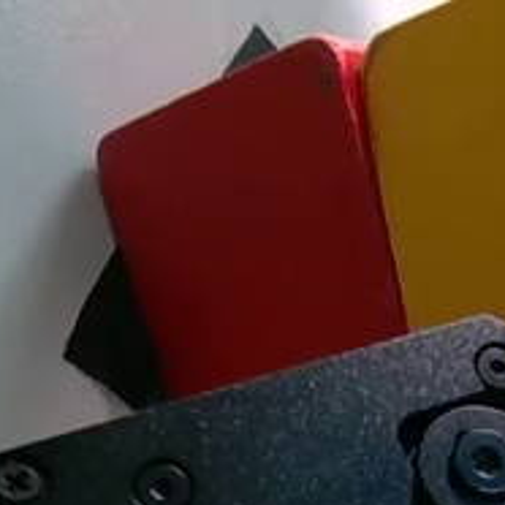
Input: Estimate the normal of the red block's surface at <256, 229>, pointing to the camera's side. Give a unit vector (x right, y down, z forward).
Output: [-0.62, 0.04, -0.78]
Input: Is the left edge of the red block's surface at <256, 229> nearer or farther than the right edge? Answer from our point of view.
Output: Farther
